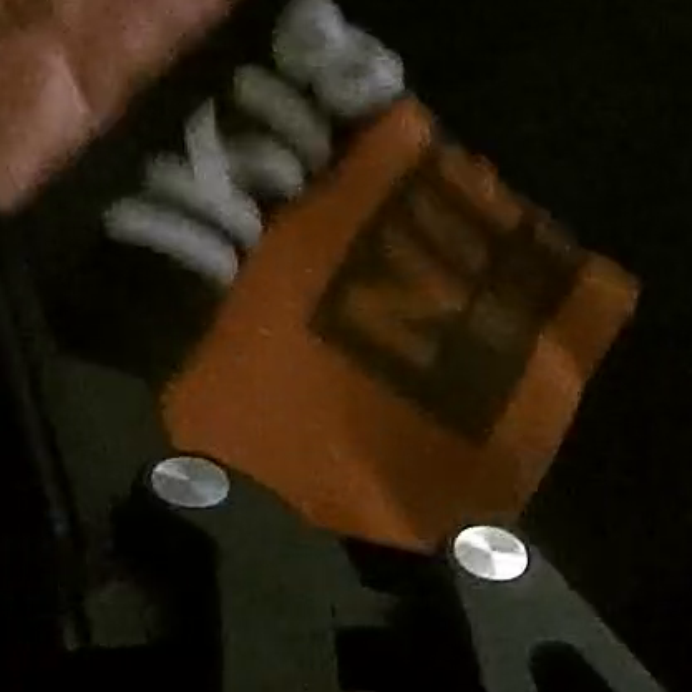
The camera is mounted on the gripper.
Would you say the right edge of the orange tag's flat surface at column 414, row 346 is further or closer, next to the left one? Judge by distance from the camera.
further
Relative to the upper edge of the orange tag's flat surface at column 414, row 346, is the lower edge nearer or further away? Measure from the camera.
nearer
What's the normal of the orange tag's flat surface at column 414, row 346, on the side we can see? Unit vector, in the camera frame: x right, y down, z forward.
[0.32, -0.30, -0.90]
